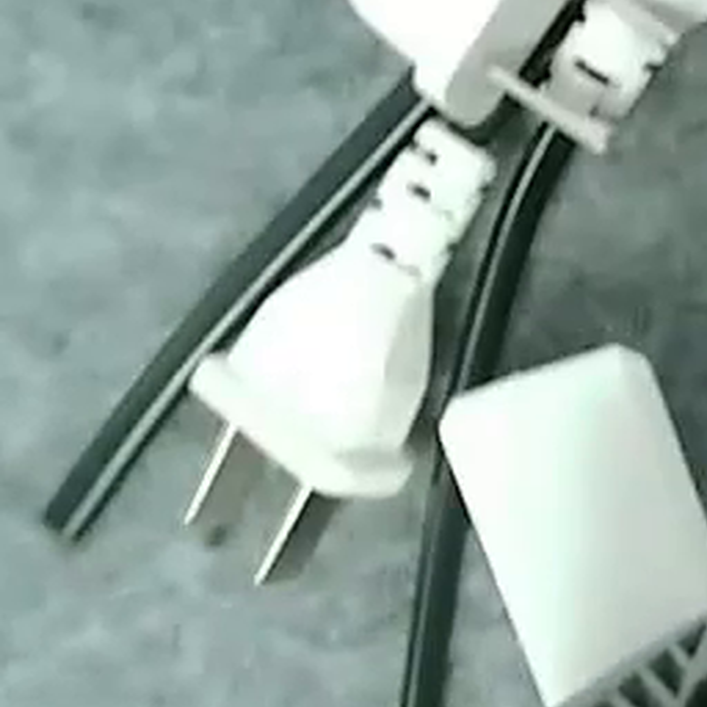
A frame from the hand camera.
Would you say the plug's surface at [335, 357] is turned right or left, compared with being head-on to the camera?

left

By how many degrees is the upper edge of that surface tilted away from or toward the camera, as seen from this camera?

0°

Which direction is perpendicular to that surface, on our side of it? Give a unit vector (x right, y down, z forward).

[-0.37, -0.01, -0.93]

